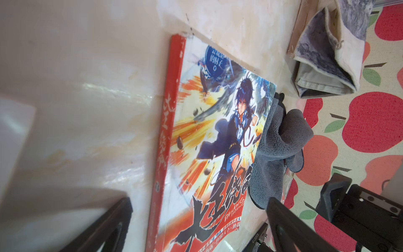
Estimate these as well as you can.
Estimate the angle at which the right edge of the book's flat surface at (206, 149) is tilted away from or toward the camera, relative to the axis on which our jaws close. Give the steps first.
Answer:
Normal (right, down, forward): (0.68, 0.24, -0.70)
Line between the fingertips: (1.00, 0.00, 0.02)
Result: 42° away.
